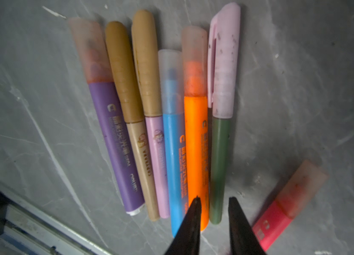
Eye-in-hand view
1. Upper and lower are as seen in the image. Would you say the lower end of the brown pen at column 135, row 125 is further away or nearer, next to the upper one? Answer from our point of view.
Further away.
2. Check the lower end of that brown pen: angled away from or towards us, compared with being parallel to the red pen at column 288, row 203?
Towards us.
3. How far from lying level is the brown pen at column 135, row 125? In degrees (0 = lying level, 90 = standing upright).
1 degree.
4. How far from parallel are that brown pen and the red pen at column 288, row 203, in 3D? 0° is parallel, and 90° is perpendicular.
35 degrees.
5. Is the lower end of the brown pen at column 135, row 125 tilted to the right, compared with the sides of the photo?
Yes.
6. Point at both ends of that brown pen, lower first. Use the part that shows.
column 155, row 220 and column 113, row 20
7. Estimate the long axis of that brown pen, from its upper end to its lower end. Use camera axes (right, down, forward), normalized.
(0.15, 0.96, 0.25)
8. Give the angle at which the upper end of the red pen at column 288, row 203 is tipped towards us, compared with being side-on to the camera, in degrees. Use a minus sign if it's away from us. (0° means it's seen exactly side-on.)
20
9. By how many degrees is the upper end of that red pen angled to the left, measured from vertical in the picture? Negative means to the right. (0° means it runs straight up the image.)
-40
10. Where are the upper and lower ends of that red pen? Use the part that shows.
column 319, row 166 and column 257, row 241
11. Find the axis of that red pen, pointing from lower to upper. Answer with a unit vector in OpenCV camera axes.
(0.43, -0.82, -0.37)
